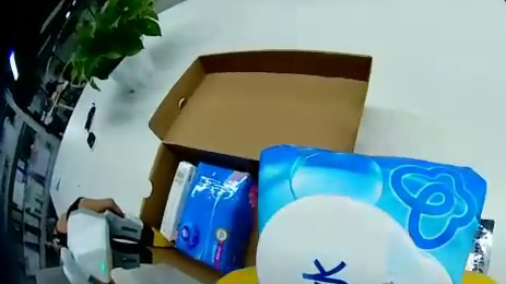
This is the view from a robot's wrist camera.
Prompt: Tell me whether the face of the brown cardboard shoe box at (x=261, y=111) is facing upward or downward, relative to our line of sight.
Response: upward

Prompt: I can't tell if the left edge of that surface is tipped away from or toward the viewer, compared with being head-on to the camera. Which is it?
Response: away from the viewer

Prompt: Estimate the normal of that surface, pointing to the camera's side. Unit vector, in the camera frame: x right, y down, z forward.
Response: x=-0.35, y=-0.55, z=-0.76

